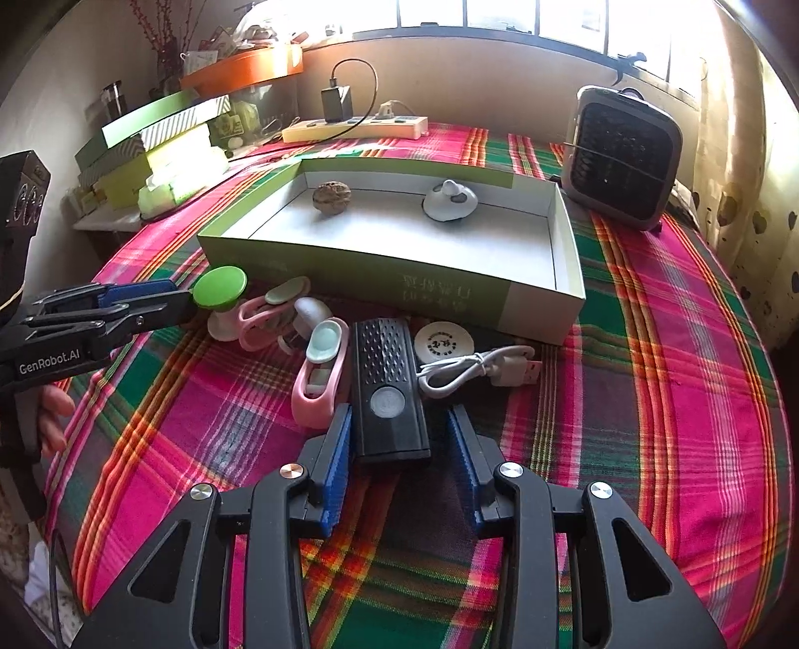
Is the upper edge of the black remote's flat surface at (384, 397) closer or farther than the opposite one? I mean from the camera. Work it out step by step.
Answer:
Normal (right, down, forward): [-0.08, -0.69, -0.72]
Result: farther
